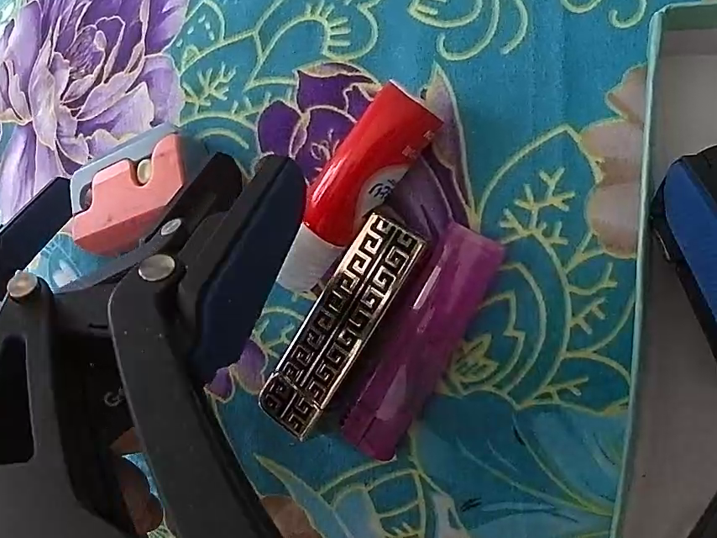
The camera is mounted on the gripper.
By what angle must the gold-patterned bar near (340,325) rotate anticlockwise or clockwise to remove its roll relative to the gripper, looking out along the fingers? turn it 35 deg anticlockwise
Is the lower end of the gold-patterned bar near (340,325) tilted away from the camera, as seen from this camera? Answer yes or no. yes
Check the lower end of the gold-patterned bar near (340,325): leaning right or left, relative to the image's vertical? left
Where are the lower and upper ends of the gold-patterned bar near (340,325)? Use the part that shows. (278,427) and (402,220)
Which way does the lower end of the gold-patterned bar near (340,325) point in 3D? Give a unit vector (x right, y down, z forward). (-0.50, 0.85, 0.17)
